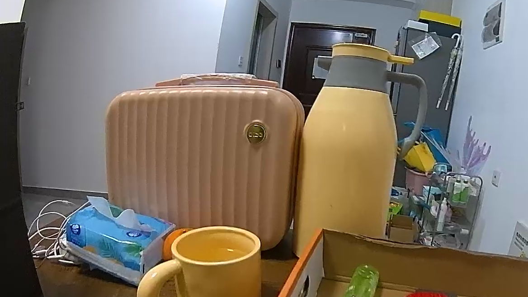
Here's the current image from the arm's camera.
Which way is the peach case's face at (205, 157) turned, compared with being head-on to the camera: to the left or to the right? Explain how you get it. Normal (right, down, forward): x=-0.22, y=0.12, z=-0.97
Result: to the left
